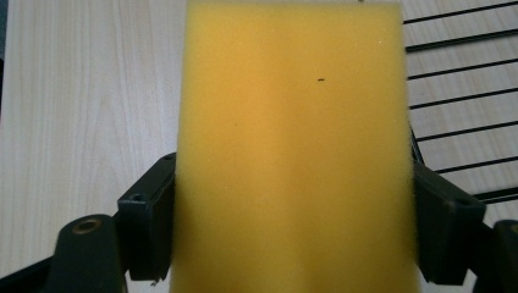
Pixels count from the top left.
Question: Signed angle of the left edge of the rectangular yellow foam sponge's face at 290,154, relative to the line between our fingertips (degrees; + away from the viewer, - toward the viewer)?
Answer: 0

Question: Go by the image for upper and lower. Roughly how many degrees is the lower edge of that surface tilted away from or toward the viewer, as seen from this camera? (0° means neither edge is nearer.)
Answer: Toward by 5°

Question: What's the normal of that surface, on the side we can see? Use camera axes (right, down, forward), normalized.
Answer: (0.00, -0.12, -0.99)

